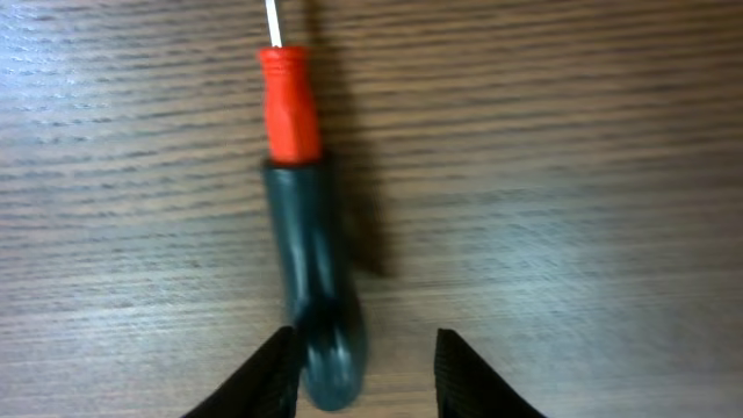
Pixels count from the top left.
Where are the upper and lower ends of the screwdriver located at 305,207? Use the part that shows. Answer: 268,0 and 342,408
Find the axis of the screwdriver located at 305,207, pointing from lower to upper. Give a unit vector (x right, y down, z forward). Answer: (-0.12, -0.95, -0.29)
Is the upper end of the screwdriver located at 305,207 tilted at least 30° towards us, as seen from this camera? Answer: No
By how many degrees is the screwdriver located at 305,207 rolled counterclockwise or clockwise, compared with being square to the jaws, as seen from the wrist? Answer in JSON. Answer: {"direction": "CCW", "degrees": 8}
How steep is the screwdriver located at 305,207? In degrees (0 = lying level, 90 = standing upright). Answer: 6°
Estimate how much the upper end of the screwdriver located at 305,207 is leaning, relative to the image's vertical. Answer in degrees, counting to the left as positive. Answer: 10
